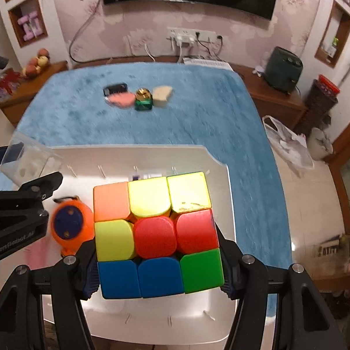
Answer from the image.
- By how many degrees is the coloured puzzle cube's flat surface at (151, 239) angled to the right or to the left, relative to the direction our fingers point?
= Left by 3 degrees
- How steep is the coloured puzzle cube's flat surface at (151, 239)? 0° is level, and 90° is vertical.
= 6 degrees
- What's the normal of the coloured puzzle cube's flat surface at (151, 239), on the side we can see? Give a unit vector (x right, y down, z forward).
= (0.04, -0.37, -0.93)
